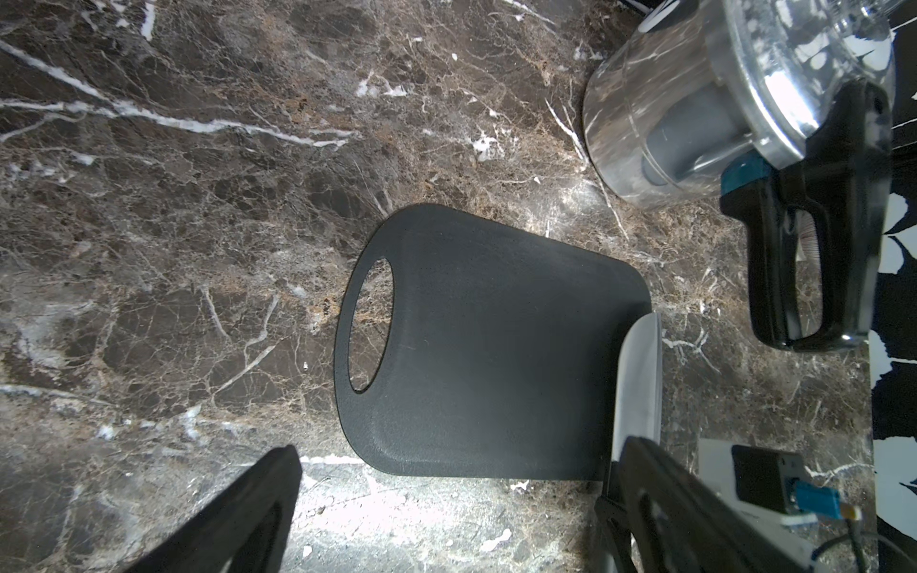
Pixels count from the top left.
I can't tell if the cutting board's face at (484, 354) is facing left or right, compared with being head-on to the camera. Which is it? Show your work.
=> Normal (right, down, forward): x=0.34, y=-0.10, z=-0.93
Result: right
